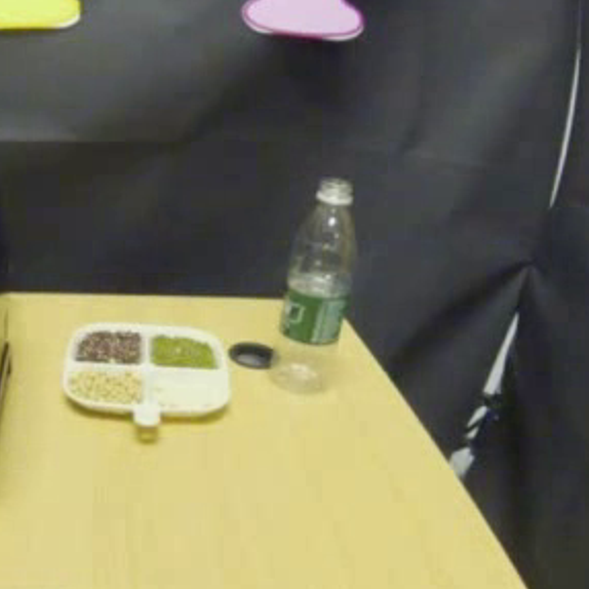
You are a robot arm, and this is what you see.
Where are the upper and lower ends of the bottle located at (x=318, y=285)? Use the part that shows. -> (x=334, y=178) and (x=298, y=391)
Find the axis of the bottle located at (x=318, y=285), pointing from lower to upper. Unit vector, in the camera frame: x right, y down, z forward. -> [0.15, -0.97, -0.20]
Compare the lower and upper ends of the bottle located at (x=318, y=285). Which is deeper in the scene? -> Lower
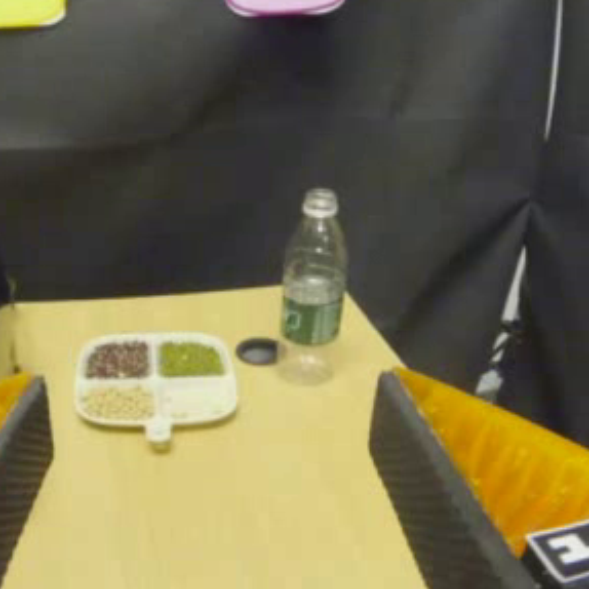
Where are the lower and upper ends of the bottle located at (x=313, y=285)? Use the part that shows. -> (x=304, y=381) and (x=320, y=189)
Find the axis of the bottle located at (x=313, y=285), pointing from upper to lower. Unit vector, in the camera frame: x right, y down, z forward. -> [-0.06, 0.94, 0.35]
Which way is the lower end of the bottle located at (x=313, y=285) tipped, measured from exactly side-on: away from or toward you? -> Away
